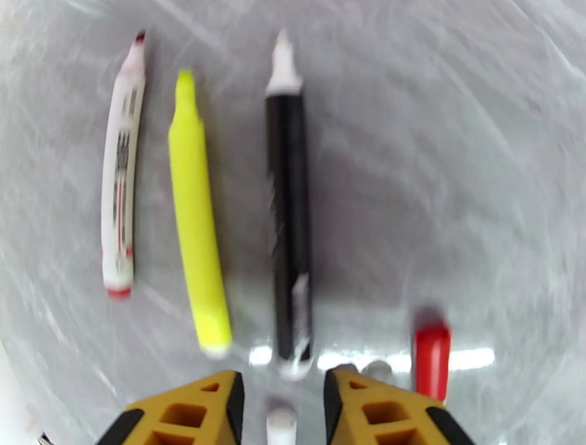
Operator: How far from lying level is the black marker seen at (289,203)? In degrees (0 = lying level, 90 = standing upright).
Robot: 3 degrees
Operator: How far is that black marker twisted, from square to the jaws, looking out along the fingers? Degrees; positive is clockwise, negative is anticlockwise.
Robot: -3
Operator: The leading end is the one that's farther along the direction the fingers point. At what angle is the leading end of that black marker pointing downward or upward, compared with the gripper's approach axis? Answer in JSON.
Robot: {"direction": "up", "degrees": 69}
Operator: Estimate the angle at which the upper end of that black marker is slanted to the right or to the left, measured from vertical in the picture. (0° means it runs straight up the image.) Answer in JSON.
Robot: {"direction": "left", "degrees": 3}
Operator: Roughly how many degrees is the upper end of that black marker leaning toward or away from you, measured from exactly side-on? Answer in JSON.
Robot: {"direction": "toward", "degrees": 2}
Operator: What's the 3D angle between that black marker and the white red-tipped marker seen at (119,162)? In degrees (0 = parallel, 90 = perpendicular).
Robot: 8 degrees
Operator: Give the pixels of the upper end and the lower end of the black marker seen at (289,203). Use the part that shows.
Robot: (281,31) and (296,378)
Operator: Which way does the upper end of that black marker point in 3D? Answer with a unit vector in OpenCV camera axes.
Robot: [-0.04, -1.00, -0.09]
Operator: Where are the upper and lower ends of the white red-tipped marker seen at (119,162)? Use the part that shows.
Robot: (142,31) and (120,298)
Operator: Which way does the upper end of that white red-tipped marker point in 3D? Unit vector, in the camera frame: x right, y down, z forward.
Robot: [0.10, -0.99, -0.14]
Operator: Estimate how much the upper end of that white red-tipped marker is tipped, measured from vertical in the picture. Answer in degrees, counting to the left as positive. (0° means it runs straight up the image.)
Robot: -5
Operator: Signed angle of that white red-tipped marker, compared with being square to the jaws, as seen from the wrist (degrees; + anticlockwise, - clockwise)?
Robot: -5
